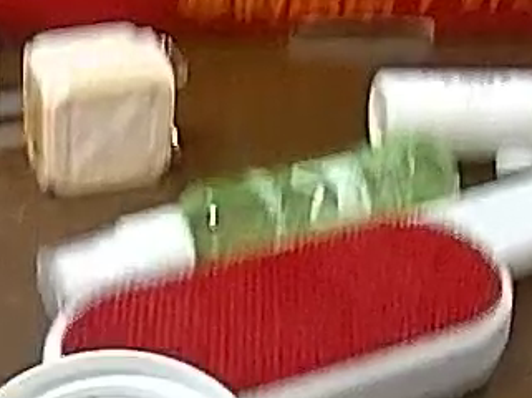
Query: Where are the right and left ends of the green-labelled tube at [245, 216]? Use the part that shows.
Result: [453, 154] and [36, 277]
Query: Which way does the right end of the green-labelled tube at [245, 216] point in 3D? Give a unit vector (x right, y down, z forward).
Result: (0.89, -0.26, 0.38)
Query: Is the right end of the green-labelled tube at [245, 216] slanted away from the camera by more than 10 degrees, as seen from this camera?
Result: yes
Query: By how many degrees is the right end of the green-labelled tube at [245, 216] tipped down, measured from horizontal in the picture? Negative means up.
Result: -16
